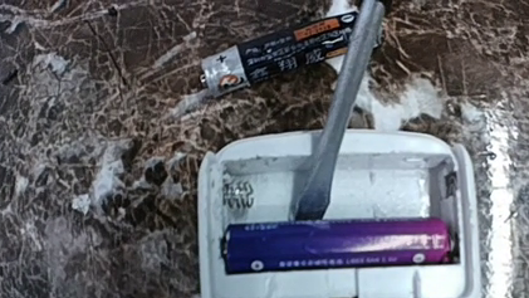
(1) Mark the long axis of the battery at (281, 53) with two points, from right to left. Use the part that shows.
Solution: (362, 30) and (202, 82)
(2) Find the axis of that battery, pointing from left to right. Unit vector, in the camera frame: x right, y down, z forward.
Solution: [0.94, -0.33, -0.08]
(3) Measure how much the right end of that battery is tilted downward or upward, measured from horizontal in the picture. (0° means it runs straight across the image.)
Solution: Upward by 18 degrees
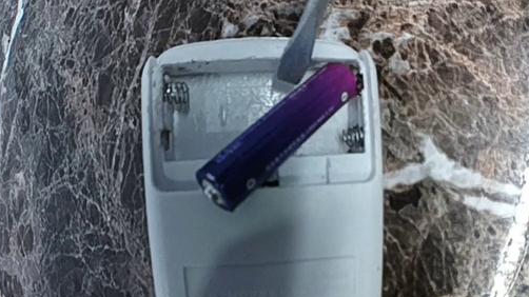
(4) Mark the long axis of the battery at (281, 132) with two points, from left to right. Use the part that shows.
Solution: (210, 198) and (353, 68)
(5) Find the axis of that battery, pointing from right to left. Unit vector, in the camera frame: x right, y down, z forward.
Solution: [-0.69, 0.63, -0.37]
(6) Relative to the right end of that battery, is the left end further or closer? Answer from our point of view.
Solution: Closer
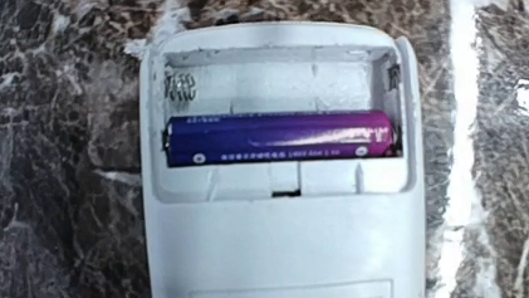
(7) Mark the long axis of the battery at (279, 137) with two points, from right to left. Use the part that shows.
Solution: (395, 134) and (165, 143)
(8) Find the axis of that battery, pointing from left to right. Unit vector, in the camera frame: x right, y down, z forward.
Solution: [1.00, -0.04, 0.03]
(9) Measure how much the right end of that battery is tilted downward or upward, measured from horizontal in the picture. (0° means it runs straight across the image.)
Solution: Upward by 2 degrees
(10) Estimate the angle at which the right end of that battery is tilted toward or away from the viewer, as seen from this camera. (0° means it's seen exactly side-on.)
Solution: Away from the viewer by 4 degrees
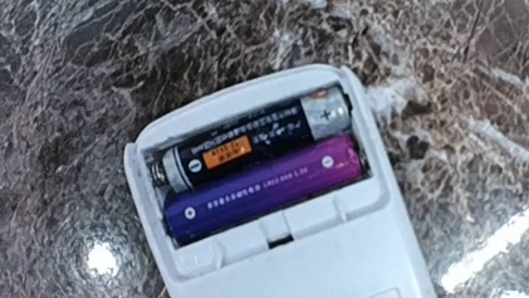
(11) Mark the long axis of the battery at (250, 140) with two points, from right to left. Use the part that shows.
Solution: (348, 104) and (153, 180)
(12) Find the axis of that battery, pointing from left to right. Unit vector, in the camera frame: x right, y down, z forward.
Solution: [0.93, -0.35, -0.04]
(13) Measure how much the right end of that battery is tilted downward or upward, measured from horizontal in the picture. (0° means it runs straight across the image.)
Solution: Upward by 21 degrees
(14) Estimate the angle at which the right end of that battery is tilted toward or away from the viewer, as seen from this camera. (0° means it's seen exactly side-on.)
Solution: Toward the viewer by 4 degrees
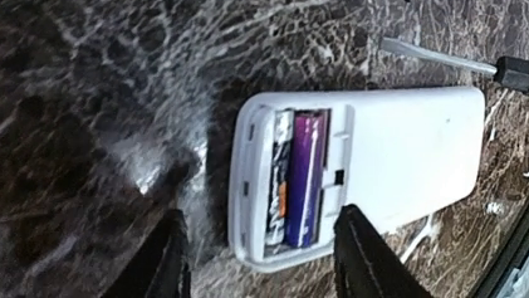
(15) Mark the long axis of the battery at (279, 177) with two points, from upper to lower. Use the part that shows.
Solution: (285, 109) and (273, 245)
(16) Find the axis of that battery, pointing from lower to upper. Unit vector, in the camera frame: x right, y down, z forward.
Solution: [0.07, -0.98, -0.20]
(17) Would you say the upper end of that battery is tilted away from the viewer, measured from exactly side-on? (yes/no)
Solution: No
